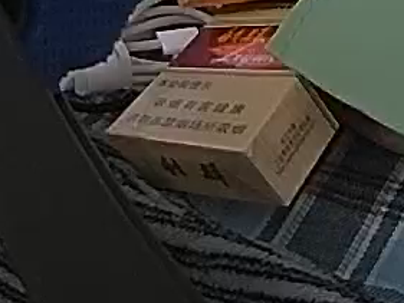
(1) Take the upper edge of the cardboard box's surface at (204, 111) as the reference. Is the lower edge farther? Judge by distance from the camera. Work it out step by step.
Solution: Normal (right, down, forward): [-0.51, -0.69, -0.51]
Result: No.
